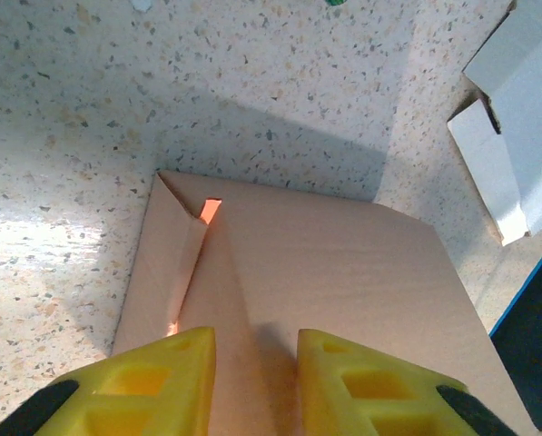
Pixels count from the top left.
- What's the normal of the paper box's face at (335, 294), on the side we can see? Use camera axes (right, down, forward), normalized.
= x=0.57, y=-0.58, z=-0.58
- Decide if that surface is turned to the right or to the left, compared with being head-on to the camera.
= Right.
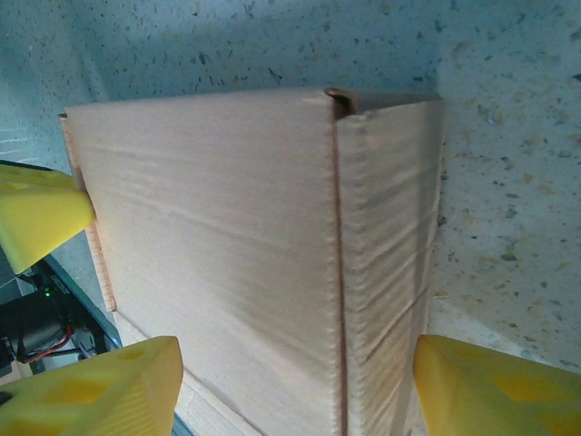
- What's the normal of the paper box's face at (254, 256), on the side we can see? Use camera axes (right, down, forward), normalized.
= x=-0.66, y=0.28, z=-0.70
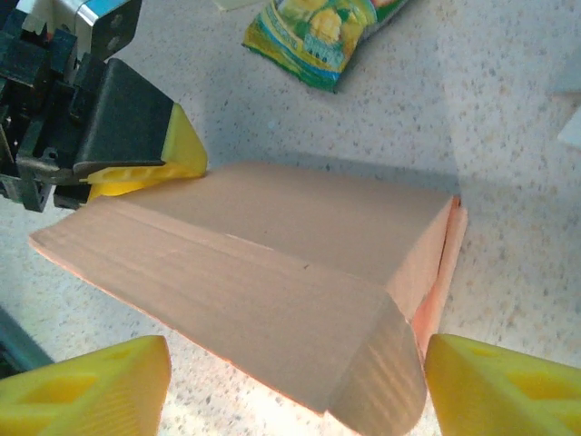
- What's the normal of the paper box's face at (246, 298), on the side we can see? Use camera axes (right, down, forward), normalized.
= x=-0.13, y=-0.83, z=-0.54
